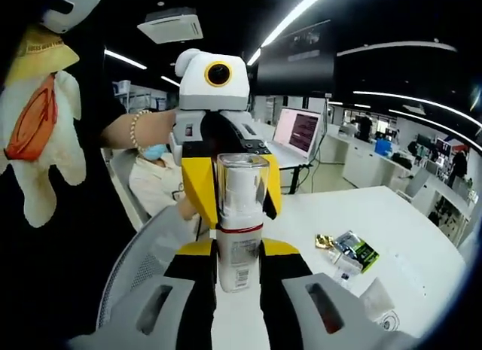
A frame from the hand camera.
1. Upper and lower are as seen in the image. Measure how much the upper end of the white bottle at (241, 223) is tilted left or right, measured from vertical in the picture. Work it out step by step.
Ends: upper (247, 153); lower (234, 292)
Result: right by 5 degrees
